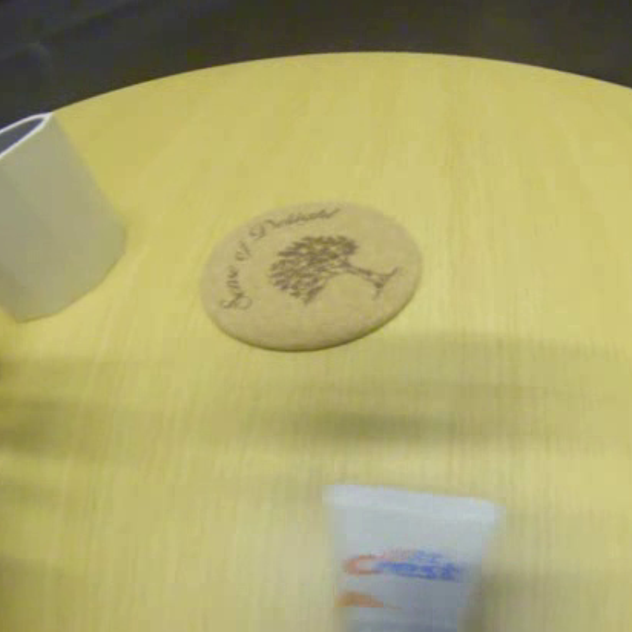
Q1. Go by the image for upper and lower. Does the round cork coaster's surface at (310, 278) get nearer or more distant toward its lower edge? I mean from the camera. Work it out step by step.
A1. Normal (right, down, forward): x=-0.12, y=-0.62, z=-0.78
Result: nearer

